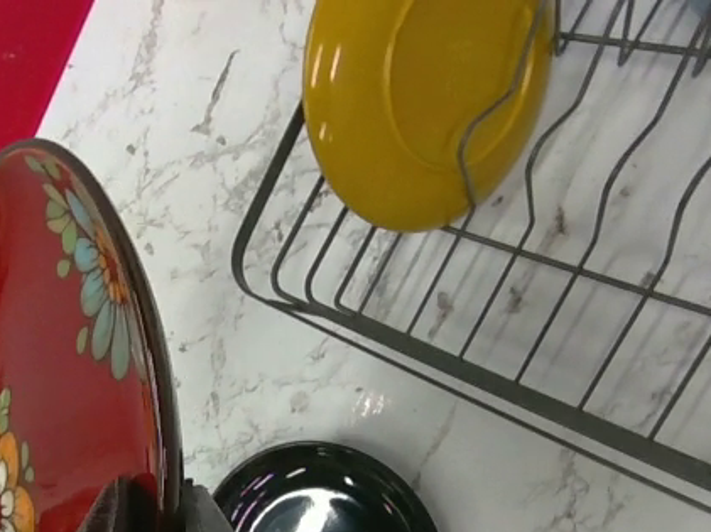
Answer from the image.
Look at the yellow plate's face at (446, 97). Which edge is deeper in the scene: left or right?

the right edge

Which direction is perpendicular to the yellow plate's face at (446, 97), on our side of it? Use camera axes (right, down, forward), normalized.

x=0.60, y=0.23, z=-0.77

